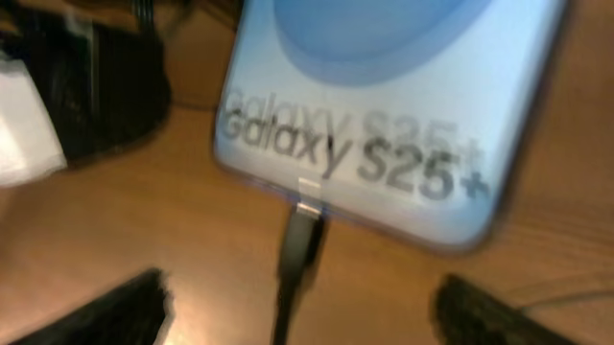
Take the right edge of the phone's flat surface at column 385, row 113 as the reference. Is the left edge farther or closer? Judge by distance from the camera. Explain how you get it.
Normal (right, down, forward): x=-0.53, y=-0.11, z=-0.84
Result: farther
